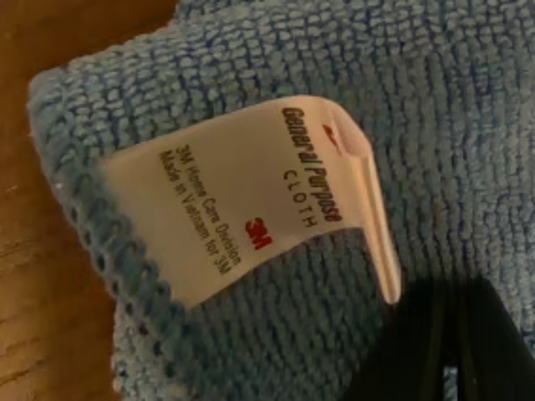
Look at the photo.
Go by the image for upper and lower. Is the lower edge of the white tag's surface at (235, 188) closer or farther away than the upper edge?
Farther away.

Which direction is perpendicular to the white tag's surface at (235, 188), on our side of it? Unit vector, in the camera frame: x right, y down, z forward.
[0.03, 0.45, -0.89]

